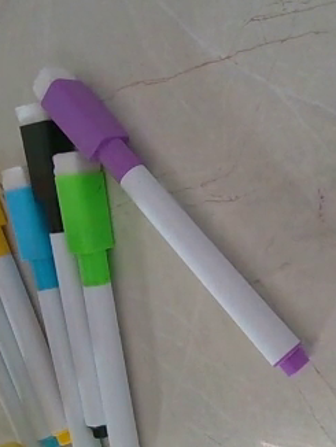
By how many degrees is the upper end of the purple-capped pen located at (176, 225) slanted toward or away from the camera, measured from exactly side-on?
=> 16 deg away from the camera
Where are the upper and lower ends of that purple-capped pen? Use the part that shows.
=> (43, 69) and (298, 370)
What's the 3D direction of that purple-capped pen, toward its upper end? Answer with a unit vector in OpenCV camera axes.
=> [-0.62, -0.74, 0.26]
